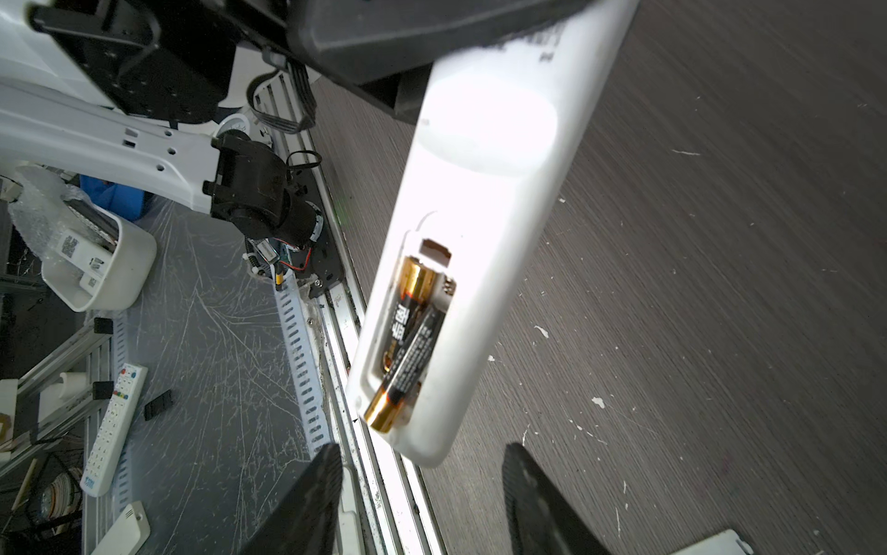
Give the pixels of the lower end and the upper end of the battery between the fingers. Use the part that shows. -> (375,429) and (437,308)
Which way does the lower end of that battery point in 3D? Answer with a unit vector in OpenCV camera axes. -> [-0.47, 0.88, 0.05]
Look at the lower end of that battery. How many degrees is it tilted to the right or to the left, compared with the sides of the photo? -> 27 deg to the left
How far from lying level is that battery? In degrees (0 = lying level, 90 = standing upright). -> 6 deg
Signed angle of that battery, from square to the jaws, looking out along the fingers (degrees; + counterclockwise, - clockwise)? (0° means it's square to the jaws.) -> -30
